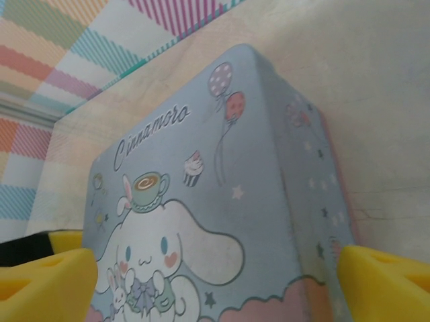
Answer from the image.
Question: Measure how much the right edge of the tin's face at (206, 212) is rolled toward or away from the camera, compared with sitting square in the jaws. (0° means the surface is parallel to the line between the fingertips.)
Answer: Toward by 44 degrees

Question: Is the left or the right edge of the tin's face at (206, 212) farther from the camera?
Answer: Left

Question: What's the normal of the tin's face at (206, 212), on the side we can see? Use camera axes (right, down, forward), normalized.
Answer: [-0.70, -0.22, -0.68]

